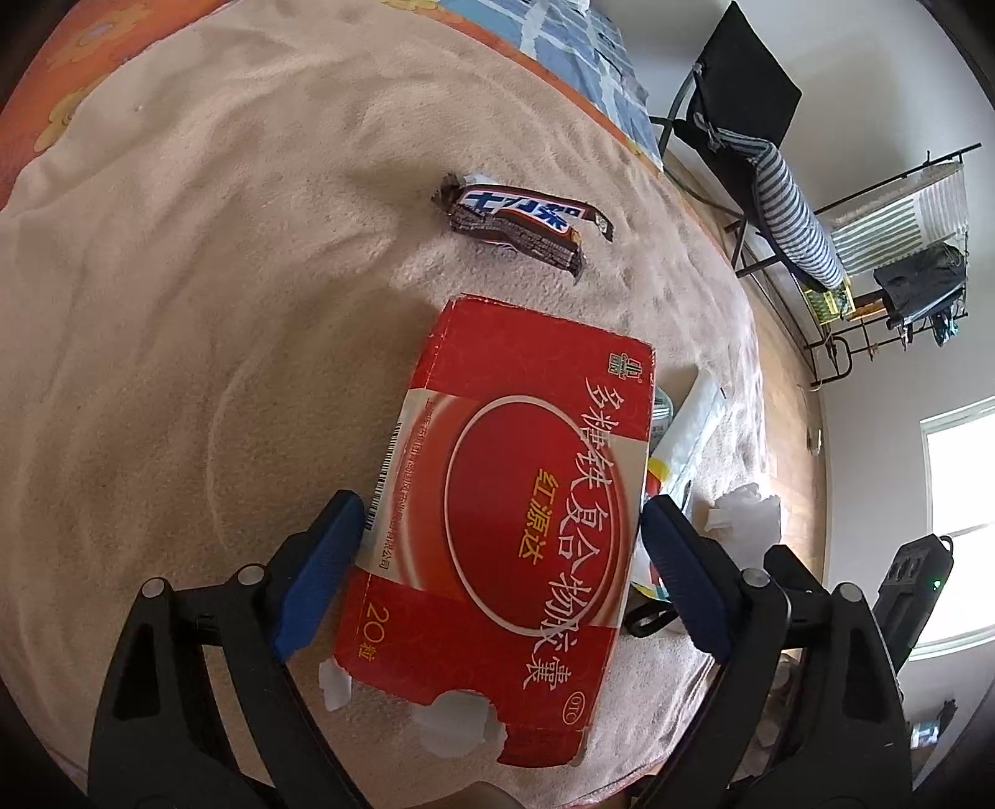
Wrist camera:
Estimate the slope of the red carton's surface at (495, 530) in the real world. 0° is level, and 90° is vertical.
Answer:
33 degrees
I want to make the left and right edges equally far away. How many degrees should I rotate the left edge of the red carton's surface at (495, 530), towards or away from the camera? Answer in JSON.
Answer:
{"turn": "away", "degrees": 3}
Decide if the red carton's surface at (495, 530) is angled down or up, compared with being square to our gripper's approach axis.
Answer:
up
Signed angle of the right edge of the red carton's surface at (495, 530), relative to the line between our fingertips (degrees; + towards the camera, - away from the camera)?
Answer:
-2
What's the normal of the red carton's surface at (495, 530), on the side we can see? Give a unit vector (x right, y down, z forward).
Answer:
[0.05, -0.36, -0.93]
